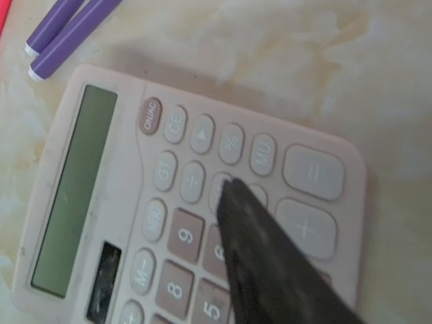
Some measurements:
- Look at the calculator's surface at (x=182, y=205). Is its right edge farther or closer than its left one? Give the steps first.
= Normal (right, down, forward): x=-0.16, y=0.02, z=-0.99
Result: closer
